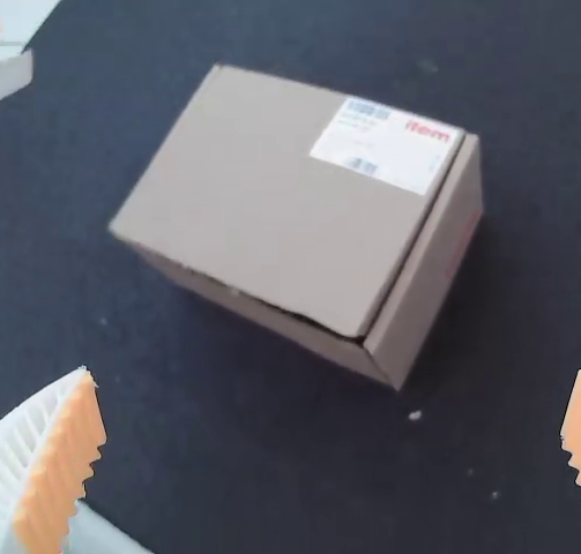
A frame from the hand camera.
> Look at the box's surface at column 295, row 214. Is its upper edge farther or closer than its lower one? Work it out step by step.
Normal (right, down, forward): [-0.31, -0.35, -0.88]
Result: Farther
